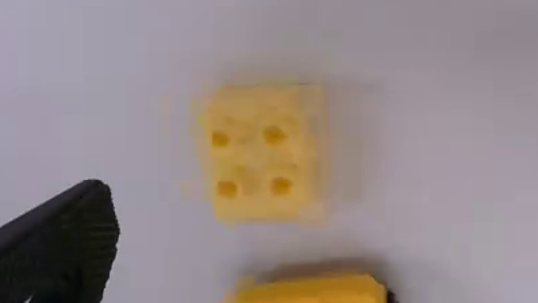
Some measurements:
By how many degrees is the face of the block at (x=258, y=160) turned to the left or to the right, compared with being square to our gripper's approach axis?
1° left
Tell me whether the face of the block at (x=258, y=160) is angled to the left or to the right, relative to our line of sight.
left
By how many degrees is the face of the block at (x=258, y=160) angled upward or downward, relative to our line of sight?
24° down
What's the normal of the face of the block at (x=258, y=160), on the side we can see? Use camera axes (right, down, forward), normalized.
(-0.19, 0.38, -0.91)
